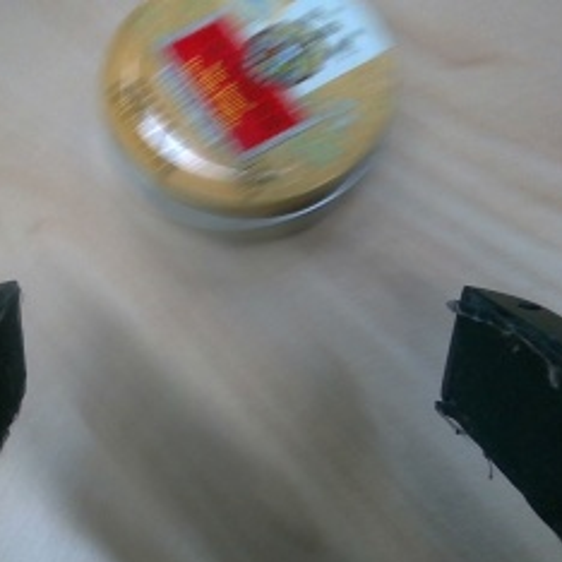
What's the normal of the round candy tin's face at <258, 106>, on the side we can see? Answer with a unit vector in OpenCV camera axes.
[0.11, -0.31, -0.94]
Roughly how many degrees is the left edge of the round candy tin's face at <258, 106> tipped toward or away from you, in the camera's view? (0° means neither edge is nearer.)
4° toward
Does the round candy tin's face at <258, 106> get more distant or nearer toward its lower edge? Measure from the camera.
nearer
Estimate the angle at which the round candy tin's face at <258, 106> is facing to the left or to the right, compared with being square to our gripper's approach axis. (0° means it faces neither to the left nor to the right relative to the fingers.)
5° left
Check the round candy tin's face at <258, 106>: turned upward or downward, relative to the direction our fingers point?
up
